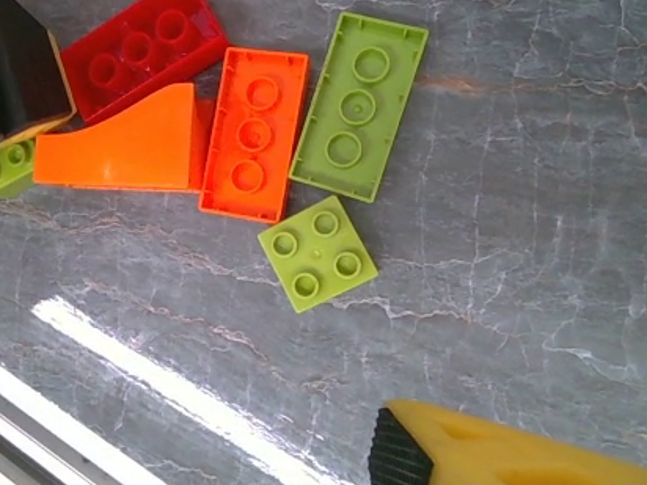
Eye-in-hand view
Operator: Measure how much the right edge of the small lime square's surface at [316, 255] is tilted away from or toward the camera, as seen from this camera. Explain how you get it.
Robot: Normal (right, down, forward): (-0.09, 0.02, -1.00)
Result: Toward the camera by 6 deg
